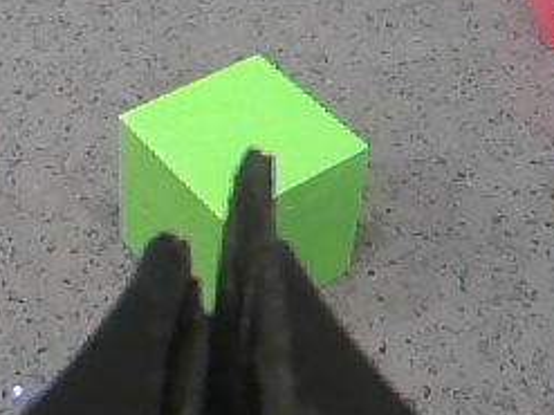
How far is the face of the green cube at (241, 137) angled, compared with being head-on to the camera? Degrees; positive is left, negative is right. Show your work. Normal (right, down, forward): (0.07, -0.69, -0.72)
Result: -4
